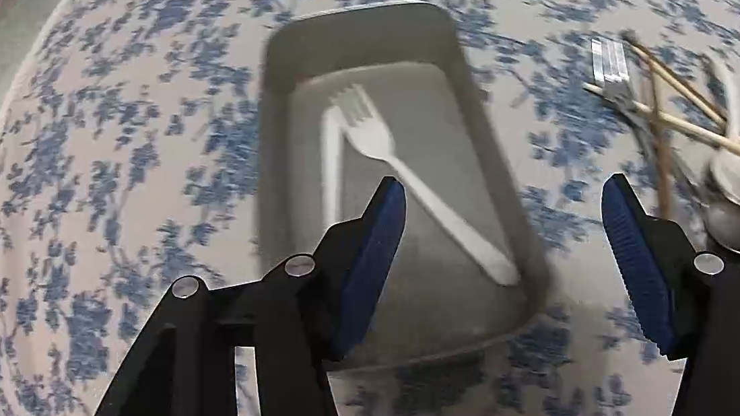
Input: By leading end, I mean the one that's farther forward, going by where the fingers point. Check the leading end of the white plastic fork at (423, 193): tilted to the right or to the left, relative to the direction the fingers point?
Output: left
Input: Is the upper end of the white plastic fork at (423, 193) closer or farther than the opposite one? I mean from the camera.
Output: farther
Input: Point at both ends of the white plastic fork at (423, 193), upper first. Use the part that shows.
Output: (336, 95) and (516, 284)
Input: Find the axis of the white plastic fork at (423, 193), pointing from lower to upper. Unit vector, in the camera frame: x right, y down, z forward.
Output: (-0.59, -0.71, 0.38)
